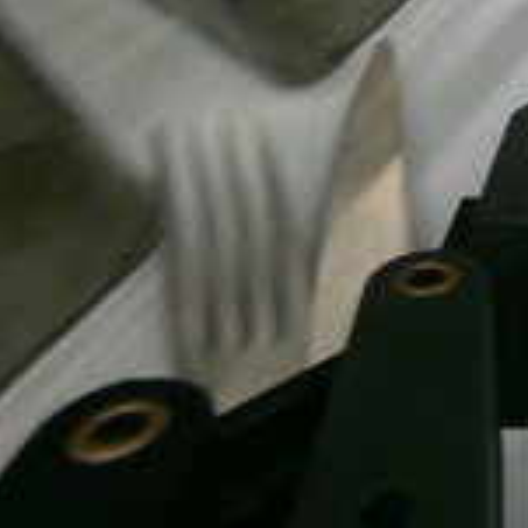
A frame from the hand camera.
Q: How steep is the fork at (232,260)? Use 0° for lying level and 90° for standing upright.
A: 6°
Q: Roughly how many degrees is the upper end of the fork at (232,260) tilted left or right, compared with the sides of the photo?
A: 10° left
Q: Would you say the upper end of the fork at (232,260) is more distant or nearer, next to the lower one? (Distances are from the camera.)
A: more distant
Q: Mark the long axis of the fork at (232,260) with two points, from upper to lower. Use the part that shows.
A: (208,124) and (257,399)
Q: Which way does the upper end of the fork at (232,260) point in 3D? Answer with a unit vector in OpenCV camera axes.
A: x=-0.19, y=-0.83, z=0.53
